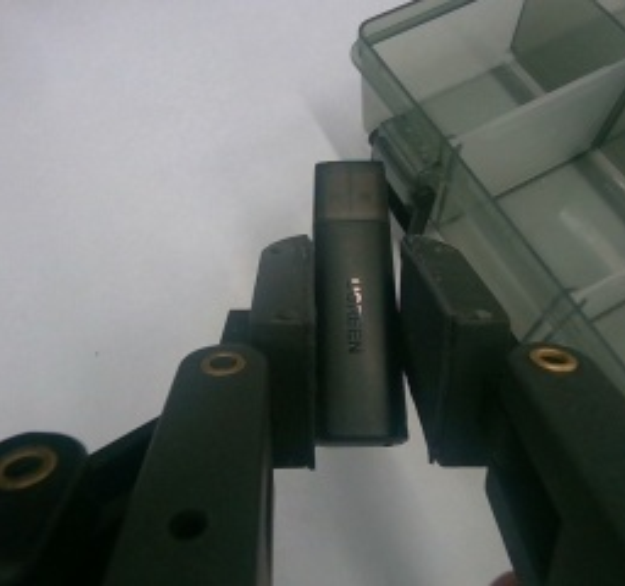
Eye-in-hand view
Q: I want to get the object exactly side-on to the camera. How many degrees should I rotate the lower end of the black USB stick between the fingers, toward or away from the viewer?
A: turn it away from the viewer by 29 degrees
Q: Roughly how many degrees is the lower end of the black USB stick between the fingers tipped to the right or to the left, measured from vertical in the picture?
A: to the right by 5 degrees
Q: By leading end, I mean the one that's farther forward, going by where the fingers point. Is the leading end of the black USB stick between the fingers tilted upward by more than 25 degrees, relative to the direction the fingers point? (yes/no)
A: yes
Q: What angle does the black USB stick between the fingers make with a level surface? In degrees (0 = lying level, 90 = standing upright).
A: 5 degrees
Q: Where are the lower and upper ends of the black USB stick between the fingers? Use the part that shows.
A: (368, 444) and (342, 162)
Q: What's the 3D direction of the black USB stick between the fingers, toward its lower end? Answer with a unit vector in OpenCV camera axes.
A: (0.04, 0.88, -0.47)
